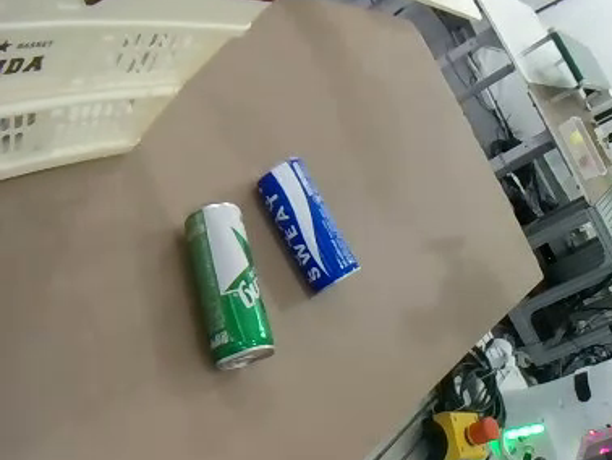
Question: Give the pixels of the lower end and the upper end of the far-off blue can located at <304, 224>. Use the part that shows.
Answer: <335, 282> and <274, 166>

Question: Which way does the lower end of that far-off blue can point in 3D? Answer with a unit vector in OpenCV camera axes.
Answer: (0.48, 0.87, -0.11)

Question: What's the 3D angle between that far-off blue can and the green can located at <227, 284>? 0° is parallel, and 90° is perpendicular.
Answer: 19 degrees

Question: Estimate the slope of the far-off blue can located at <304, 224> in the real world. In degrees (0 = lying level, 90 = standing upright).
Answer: 1 degree

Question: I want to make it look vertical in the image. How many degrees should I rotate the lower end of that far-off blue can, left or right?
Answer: turn it left by 28 degrees

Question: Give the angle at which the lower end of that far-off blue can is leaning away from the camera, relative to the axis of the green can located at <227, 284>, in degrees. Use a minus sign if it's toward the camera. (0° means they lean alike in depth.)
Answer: 14

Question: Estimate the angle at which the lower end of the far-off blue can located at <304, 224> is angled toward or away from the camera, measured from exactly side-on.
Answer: toward by 7 degrees

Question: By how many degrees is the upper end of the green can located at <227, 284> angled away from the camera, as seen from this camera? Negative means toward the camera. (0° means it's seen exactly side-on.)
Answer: 18

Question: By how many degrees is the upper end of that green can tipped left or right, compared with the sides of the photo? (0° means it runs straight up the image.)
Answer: left by 13 degrees

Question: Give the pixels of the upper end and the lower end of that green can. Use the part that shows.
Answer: <210, 204> and <248, 364>

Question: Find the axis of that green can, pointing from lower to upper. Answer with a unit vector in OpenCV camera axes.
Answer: (-0.25, -0.90, 0.35)

